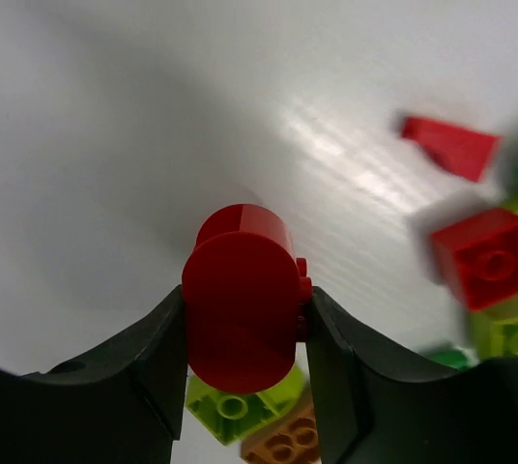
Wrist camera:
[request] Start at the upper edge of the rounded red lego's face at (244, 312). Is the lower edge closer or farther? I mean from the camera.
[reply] Farther.
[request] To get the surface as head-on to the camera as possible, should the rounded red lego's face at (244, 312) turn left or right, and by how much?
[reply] Turn it 5° right.
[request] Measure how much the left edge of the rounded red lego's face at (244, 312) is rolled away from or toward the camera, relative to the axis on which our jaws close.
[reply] 3° away.
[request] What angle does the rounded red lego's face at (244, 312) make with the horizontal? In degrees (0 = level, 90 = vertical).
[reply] 4°.
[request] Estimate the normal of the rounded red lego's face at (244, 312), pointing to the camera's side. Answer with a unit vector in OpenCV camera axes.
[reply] (-0.04, 0.30, -0.95)
